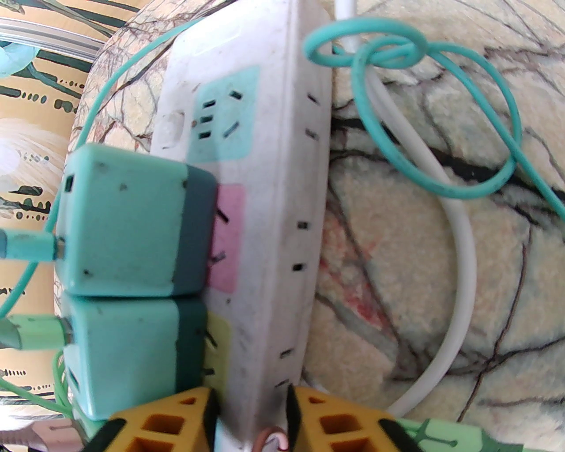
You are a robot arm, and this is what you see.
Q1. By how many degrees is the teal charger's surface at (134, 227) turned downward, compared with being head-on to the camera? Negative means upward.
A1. 6

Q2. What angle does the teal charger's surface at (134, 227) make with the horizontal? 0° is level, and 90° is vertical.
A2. 85 deg

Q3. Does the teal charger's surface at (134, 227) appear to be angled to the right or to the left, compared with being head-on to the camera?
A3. Right

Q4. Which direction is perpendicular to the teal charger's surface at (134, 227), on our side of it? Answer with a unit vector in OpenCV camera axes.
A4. [0.76, 0.09, -0.64]

